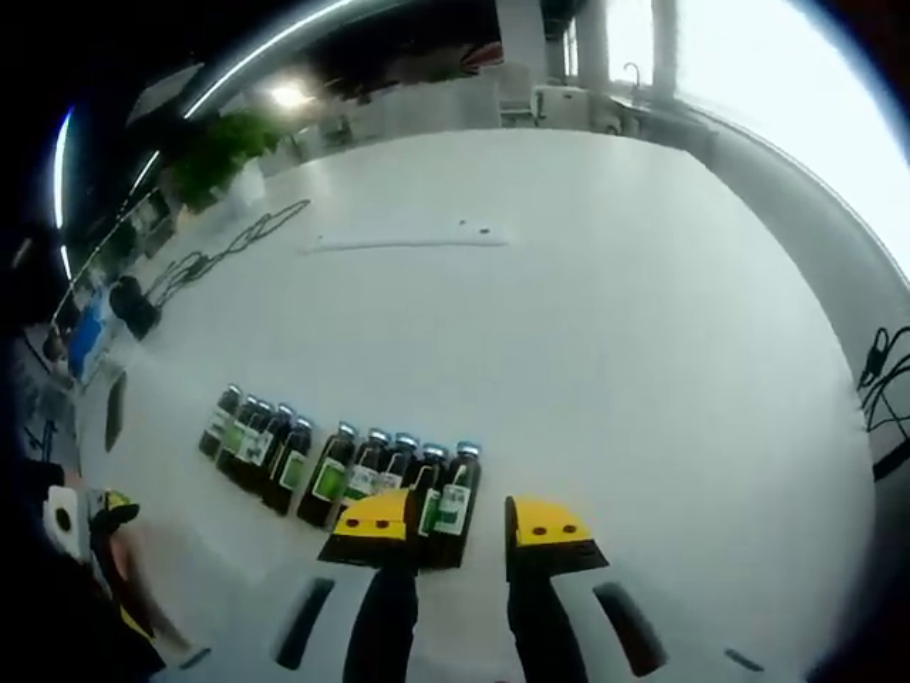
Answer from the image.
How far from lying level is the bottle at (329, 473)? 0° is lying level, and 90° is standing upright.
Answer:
0°
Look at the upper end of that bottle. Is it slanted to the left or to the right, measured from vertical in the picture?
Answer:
right
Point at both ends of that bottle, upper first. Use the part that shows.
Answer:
(351, 425) and (310, 522)
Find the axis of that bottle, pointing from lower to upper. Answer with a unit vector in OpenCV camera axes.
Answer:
(0.30, -0.76, 0.57)
